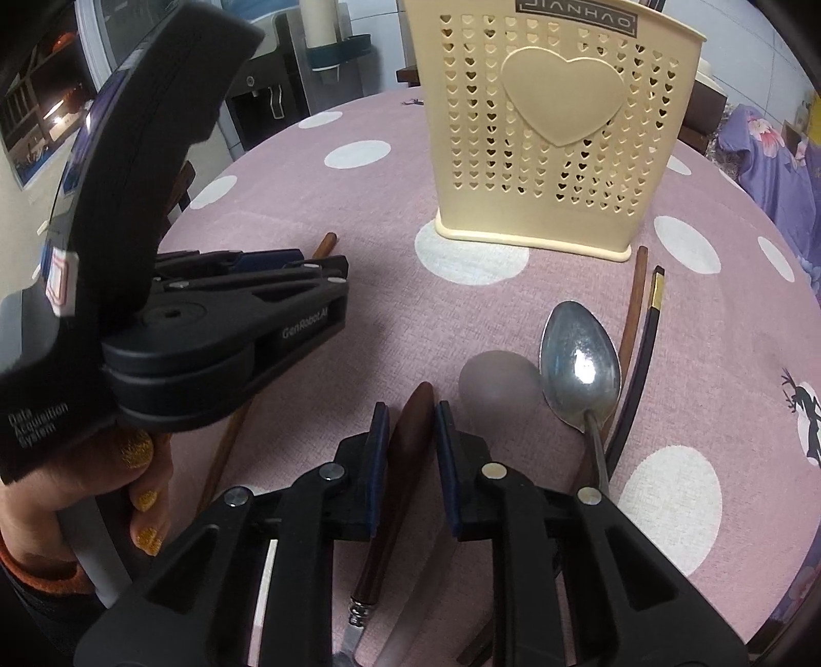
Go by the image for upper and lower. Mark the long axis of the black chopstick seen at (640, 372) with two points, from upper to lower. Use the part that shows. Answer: (660, 266) and (604, 474)
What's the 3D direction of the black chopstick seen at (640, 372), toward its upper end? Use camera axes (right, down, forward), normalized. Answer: x=0.59, y=-0.72, z=0.37
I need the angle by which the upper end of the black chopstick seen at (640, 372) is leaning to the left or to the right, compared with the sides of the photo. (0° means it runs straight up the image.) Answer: Right by 15 deg.
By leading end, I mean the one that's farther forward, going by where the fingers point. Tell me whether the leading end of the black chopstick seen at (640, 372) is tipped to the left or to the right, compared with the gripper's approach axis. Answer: Right.
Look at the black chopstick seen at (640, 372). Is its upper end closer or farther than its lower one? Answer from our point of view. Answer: Farther.
